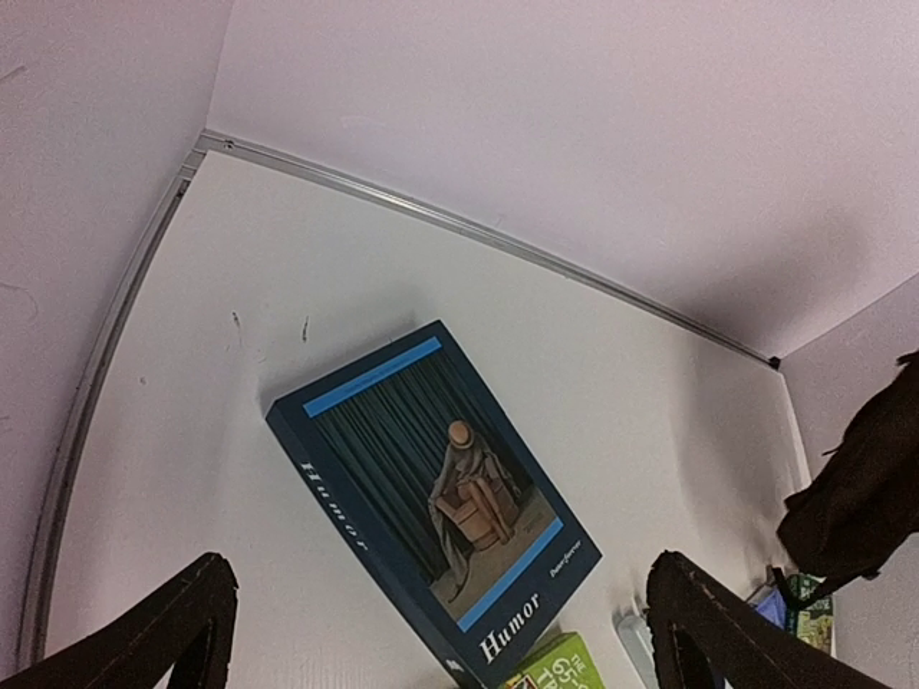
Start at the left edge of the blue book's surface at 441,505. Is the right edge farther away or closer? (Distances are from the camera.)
Farther away

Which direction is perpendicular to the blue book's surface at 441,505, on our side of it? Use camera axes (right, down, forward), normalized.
[0.52, -0.45, -0.73]

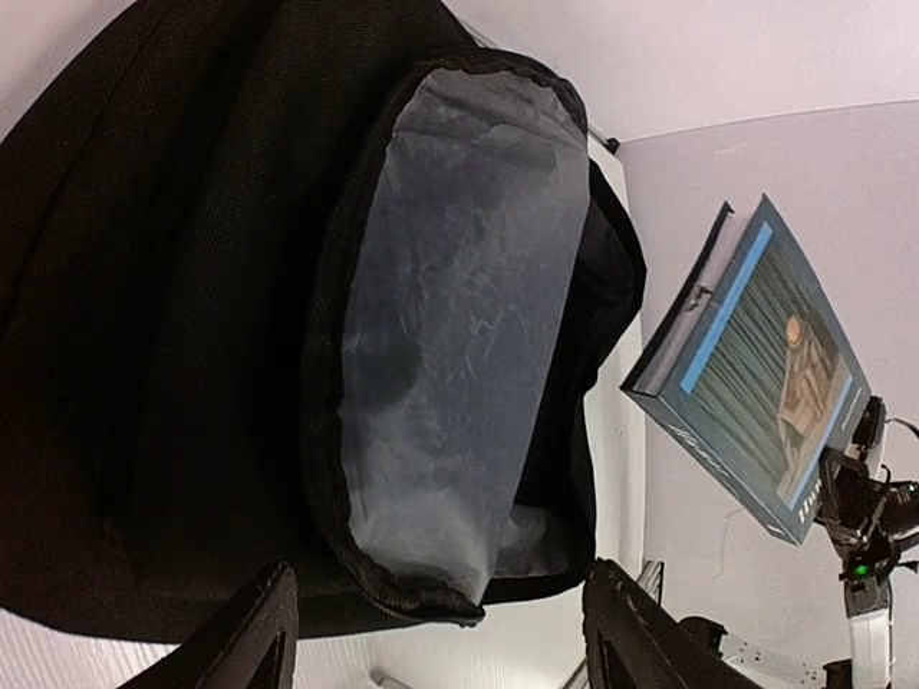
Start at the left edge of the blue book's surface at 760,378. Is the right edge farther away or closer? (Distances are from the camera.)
Farther away

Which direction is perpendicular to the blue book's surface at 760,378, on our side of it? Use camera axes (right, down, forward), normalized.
[0.31, 0.08, -0.95]

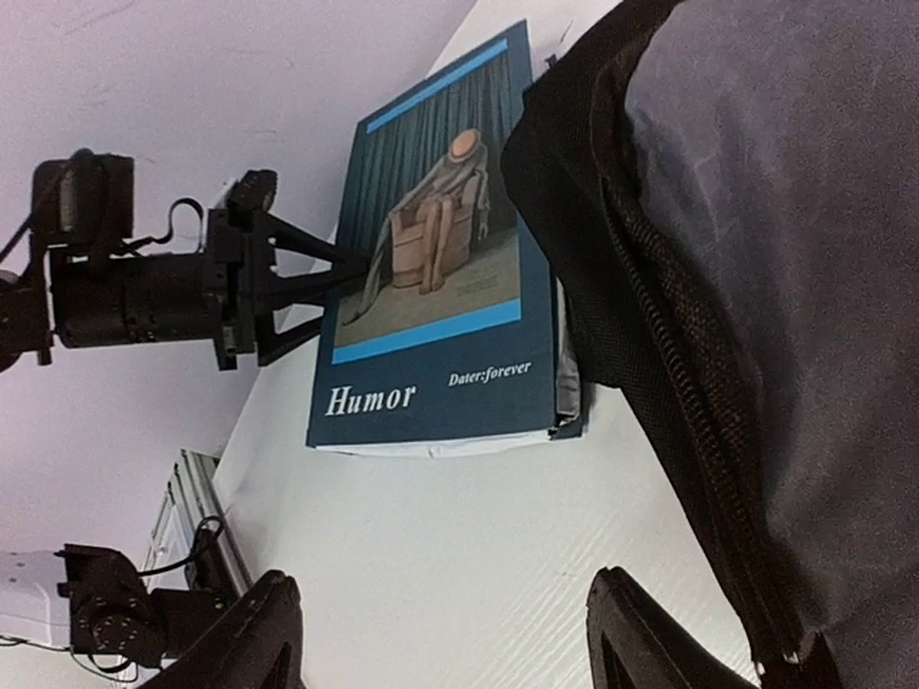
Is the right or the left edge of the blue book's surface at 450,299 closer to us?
The right edge

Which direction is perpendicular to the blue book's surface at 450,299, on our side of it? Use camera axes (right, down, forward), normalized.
[-0.61, -0.28, -0.74]

